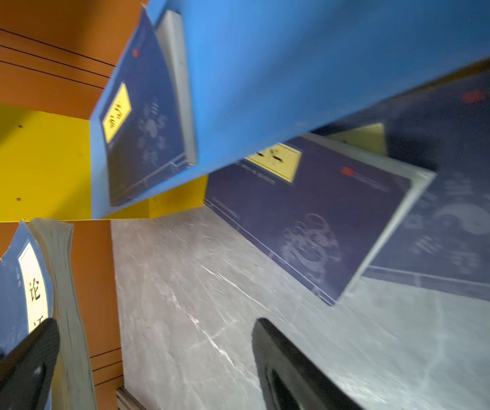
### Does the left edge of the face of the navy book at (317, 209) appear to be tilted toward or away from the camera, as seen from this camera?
away

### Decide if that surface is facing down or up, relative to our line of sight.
down

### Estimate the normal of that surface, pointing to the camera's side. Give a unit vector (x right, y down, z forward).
[-0.68, 0.23, -0.70]

